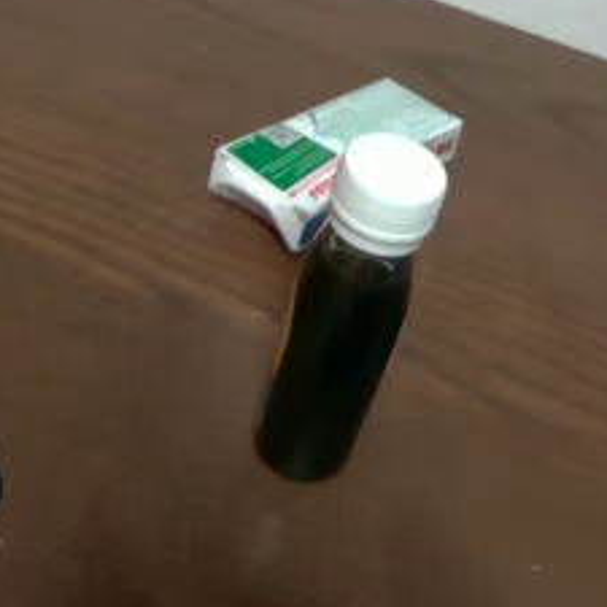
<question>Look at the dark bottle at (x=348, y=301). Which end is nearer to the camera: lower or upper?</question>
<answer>the upper end</answer>
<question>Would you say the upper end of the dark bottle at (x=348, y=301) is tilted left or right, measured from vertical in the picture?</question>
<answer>right</answer>
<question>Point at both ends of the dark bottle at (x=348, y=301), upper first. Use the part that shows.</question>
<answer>(x=403, y=137) and (x=289, y=477)</answer>
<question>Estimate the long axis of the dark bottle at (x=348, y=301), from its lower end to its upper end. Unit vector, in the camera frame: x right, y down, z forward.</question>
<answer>[0.24, -0.77, -0.59]</answer>
